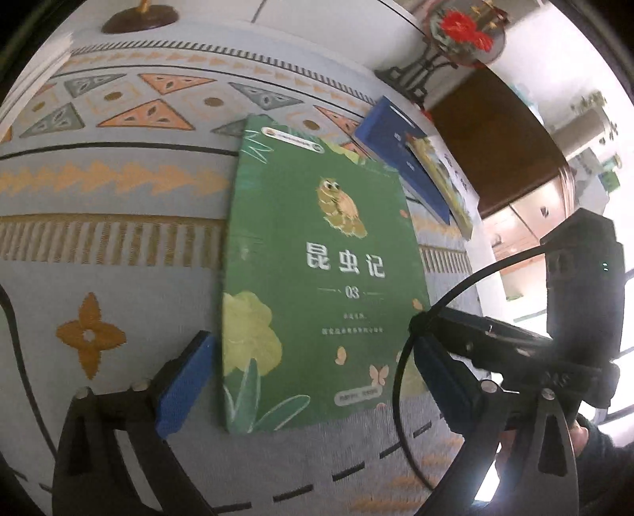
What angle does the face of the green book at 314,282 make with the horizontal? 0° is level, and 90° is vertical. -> 1 degree.
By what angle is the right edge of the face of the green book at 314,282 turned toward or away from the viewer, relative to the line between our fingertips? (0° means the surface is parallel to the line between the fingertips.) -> Away by 28 degrees.
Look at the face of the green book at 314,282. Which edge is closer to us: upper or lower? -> Lower.
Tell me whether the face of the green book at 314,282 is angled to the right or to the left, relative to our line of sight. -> Right.
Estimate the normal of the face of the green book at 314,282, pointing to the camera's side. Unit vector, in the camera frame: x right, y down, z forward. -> [0.50, -0.35, -0.79]
